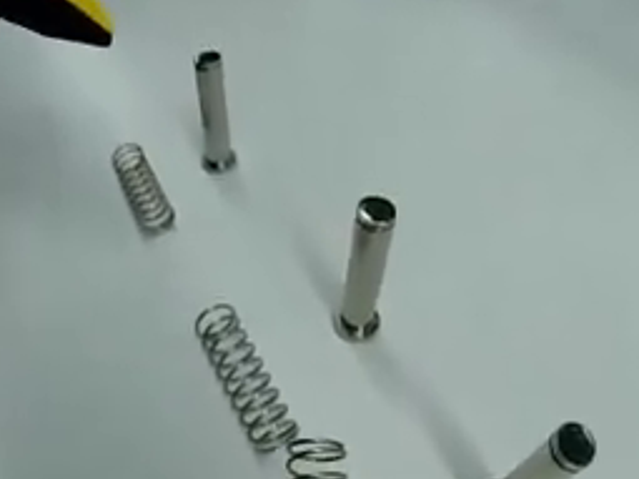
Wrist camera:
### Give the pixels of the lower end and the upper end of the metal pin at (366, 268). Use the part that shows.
(352, 340) and (379, 196)

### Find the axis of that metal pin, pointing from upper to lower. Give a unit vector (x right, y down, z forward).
(-0.04, 0.67, 0.74)

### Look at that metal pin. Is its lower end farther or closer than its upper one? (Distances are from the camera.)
Farther.

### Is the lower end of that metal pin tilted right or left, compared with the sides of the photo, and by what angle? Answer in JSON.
{"direction": "left", "degrees": 11}

